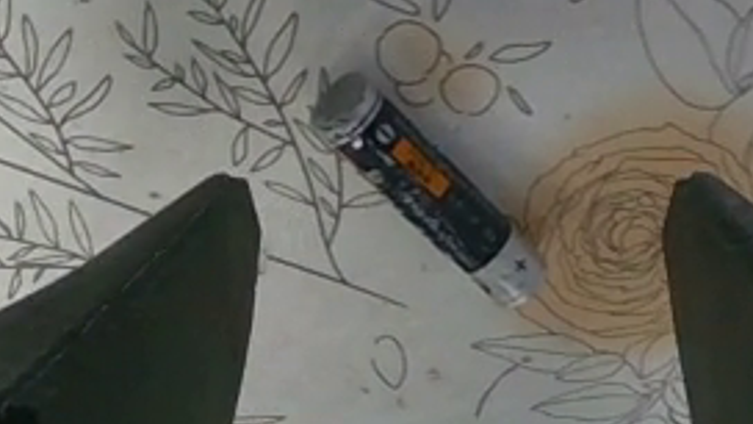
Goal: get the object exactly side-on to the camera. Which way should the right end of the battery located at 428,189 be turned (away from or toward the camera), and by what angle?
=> Turn it 32° toward the camera
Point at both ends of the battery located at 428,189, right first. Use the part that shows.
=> 533,293 and 325,87
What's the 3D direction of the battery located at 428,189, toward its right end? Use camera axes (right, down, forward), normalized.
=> [0.63, 0.59, 0.50]
